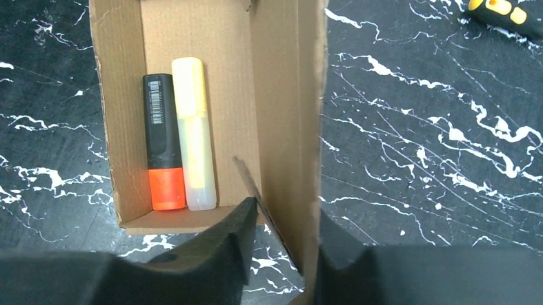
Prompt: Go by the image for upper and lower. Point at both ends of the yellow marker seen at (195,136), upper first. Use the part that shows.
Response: (187,58) and (202,210)

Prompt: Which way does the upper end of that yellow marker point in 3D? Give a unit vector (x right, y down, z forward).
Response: [-0.09, -1.00, 0.03]

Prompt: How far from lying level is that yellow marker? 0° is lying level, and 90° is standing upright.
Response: 7°

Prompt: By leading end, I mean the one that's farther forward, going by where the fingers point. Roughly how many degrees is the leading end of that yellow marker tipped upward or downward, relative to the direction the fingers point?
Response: Upward by 42°

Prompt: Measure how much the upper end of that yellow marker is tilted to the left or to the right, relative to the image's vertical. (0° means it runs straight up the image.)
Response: To the left by 6°

